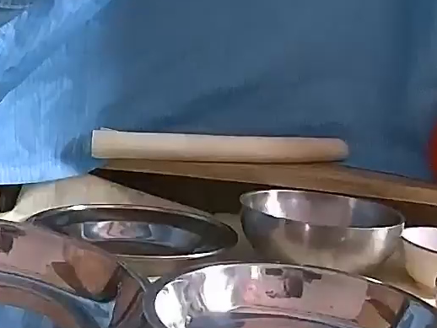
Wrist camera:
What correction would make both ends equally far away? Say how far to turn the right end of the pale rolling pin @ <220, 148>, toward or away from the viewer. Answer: Turn it 15 degrees toward the viewer
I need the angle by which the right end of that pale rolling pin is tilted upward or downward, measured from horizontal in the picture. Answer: 2 degrees down
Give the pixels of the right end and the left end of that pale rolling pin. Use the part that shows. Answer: <347, 154> and <91, 145>
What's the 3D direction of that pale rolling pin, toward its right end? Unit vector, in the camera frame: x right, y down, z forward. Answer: x=0.97, y=0.02, z=0.25
